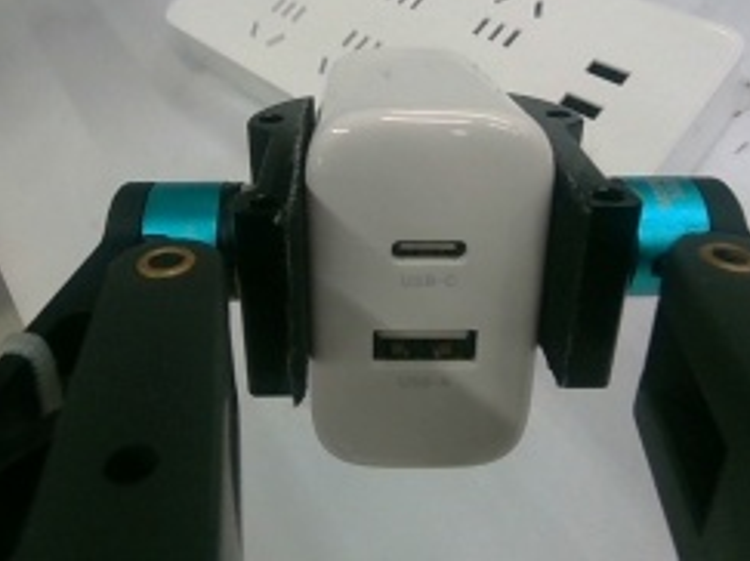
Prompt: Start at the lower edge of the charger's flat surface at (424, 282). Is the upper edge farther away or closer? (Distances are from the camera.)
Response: closer

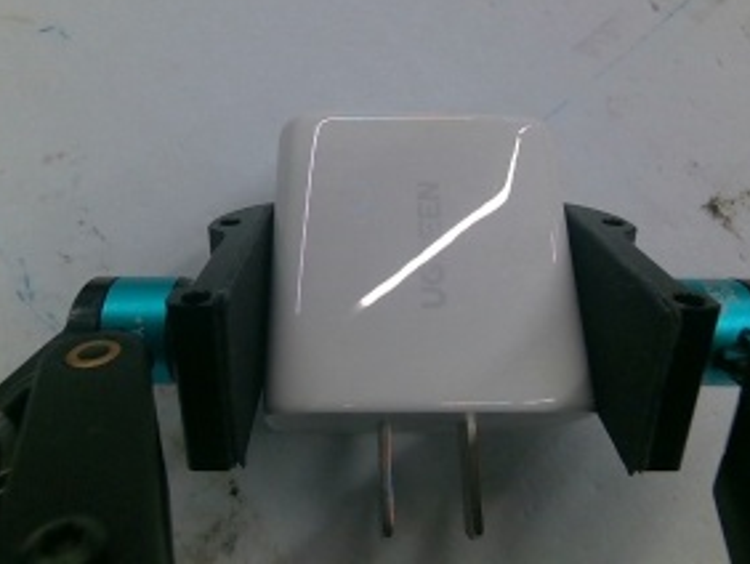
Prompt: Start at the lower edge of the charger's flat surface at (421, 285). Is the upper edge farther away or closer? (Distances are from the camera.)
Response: farther away

